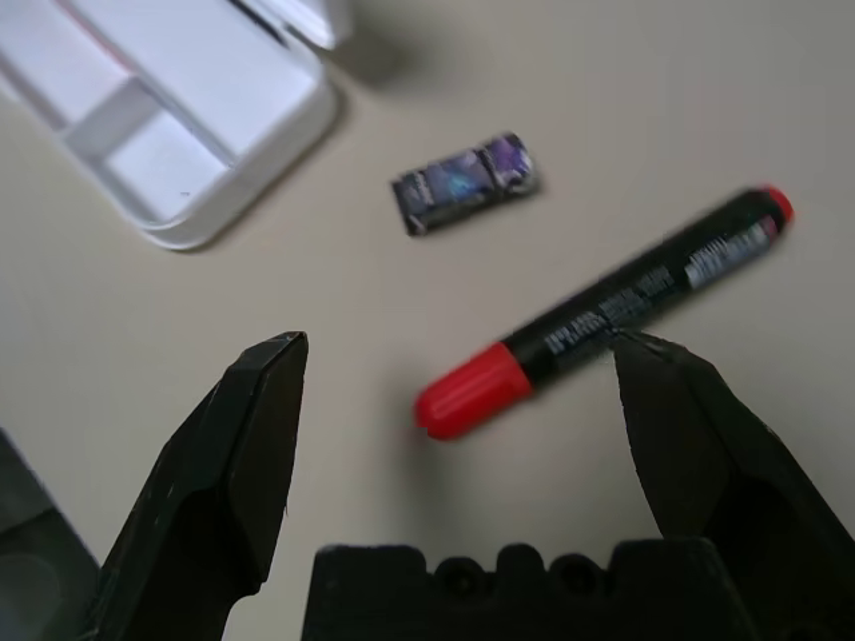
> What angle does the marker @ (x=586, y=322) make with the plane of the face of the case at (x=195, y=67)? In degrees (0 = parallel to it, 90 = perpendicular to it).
3°
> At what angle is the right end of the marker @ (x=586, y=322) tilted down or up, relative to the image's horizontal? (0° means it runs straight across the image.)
Up by 31°
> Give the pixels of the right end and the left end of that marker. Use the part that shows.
(x=787, y=199) and (x=419, y=424)
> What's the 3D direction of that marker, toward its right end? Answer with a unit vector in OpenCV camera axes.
x=0.86, y=-0.51, z=0.06
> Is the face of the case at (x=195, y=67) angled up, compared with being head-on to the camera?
Yes
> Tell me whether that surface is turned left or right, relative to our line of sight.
Left
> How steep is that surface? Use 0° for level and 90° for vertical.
2°
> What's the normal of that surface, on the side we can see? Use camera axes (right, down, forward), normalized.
x=-0.13, y=-0.22, z=-0.97
